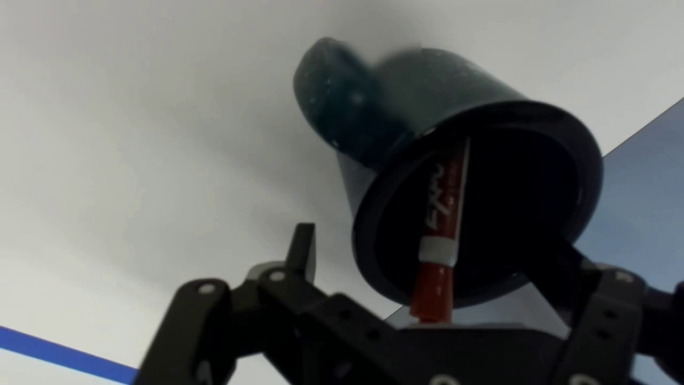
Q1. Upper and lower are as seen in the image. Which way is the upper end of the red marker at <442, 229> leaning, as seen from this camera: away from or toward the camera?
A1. Away from the camera.

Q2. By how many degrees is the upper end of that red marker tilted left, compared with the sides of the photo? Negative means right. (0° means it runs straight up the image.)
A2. -8

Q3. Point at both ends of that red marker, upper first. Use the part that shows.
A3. <455, 137> and <429, 323>

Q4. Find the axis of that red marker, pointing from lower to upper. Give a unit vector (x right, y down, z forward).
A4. x=0.20, y=-0.95, z=0.26

